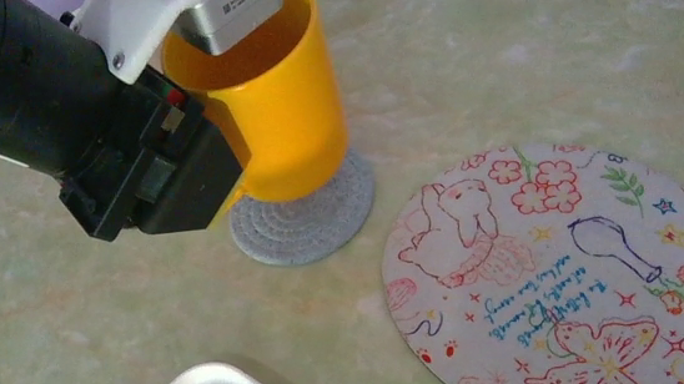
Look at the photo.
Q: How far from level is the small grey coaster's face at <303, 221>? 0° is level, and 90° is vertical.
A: 0°
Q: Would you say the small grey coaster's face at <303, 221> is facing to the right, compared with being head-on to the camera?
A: No
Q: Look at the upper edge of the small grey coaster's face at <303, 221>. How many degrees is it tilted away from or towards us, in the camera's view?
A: Away from us by 37°
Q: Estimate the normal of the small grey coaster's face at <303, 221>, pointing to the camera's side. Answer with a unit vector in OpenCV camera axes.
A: [-0.23, -0.62, -0.75]
